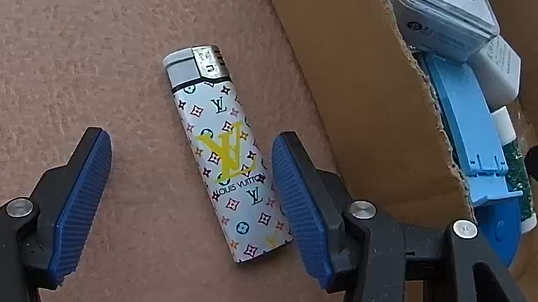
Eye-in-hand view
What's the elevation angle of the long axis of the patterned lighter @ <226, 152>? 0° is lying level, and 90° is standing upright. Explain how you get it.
Ends: lower <264, 256>; upper <187, 47>
Axis, upper to lower (right, down, forward): [0.37, 0.93, -0.07]
Up: [0.34, -0.20, -0.92]
Result: 0 degrees.
